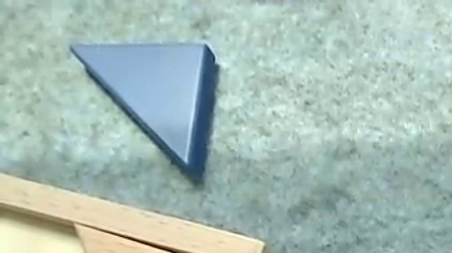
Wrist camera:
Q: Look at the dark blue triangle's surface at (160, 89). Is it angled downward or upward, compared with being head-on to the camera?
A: up
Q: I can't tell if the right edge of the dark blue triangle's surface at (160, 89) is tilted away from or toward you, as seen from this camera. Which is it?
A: toward
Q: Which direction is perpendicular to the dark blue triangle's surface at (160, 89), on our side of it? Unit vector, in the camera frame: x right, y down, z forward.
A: x=-0.32, y=-0.52, z=-0.79
